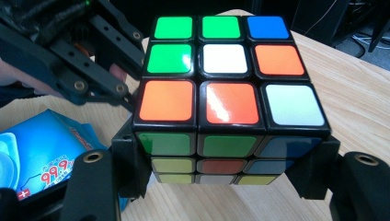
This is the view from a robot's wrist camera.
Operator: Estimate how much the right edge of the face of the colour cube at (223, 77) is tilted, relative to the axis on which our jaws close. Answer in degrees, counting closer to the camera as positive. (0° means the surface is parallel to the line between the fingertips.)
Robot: 0
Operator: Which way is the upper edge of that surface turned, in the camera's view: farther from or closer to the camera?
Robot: farther
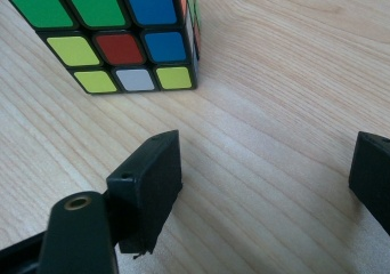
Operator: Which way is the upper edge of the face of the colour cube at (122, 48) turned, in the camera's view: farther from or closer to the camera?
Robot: closer
